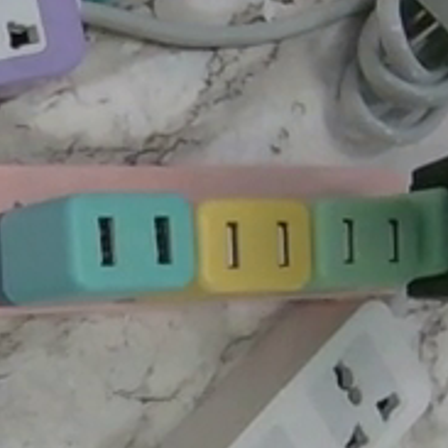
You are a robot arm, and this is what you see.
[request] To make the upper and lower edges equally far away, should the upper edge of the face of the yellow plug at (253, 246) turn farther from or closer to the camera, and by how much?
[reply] Turn it closer to the camera by 7°.
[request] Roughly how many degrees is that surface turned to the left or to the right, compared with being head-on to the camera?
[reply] Right by 44°.
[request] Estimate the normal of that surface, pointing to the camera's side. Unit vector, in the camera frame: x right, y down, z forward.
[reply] [0.68, -0.10, -0.73]
